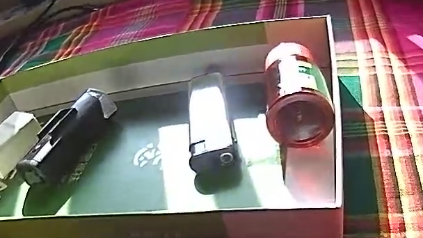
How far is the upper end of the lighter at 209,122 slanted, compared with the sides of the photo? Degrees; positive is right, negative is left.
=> -6
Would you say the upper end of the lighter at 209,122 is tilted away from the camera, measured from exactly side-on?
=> yes
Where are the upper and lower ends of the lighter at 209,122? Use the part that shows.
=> 204,72 and 215,172
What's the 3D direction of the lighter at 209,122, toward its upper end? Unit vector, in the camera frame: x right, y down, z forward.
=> x=-0.07, y=-0.57, z=0.82
